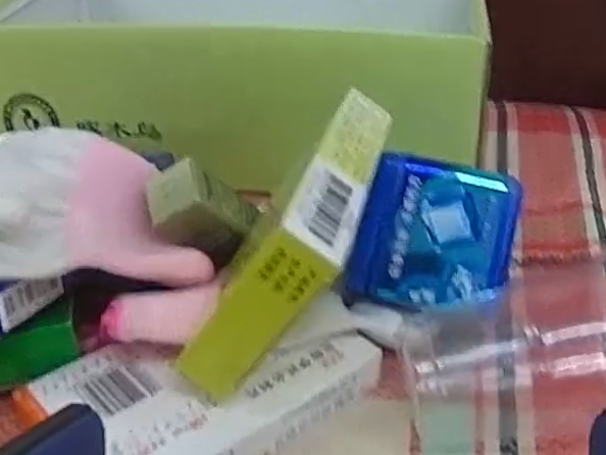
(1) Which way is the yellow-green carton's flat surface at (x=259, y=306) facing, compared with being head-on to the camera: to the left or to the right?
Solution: to the left
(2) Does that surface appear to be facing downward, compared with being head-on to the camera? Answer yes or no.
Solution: yes
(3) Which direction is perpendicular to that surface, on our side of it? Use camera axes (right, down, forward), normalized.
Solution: x=-0.34, y=0.40, z=-0.85
